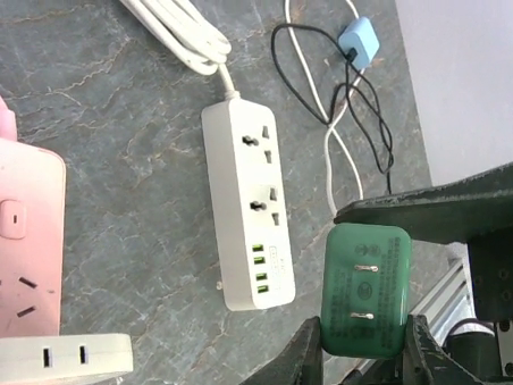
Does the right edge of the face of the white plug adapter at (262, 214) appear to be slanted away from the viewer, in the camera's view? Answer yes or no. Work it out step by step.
Normal (right, down, forward): [0.69, -0.17, -0.70]
Result: yes
